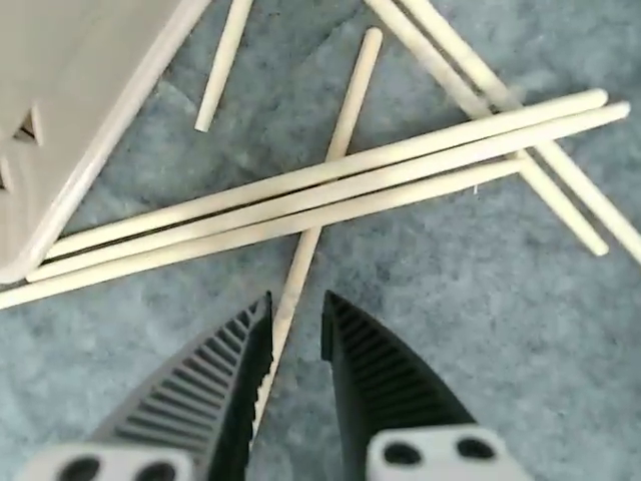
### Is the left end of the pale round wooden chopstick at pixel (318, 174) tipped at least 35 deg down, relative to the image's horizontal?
no

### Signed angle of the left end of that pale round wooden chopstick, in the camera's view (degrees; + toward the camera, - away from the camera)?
-10

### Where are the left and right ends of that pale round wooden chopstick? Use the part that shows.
(43, 250) and (606, 93)

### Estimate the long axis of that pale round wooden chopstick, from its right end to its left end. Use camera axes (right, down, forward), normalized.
x=-0.96, y=0.24, z=0.16

